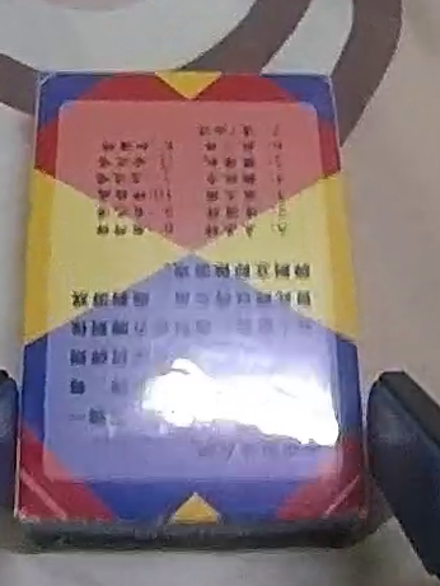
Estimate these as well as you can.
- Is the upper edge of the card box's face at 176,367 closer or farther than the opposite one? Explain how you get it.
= Normal (right, down, forward): x=0.04, y=-0.37, z=-0.93
Result: farther
